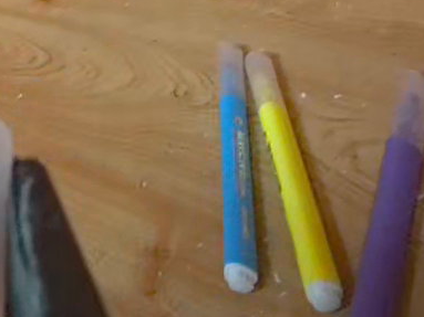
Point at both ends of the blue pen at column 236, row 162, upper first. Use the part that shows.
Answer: column 229, row 45 and column 243, row 294
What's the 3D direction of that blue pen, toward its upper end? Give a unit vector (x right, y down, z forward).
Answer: x=0.03, y=-0.81, z=0.59
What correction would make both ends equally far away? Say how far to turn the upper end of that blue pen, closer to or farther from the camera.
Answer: Turn it closer to the camera by 36°
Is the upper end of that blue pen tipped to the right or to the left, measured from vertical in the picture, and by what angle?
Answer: To the left by 3°
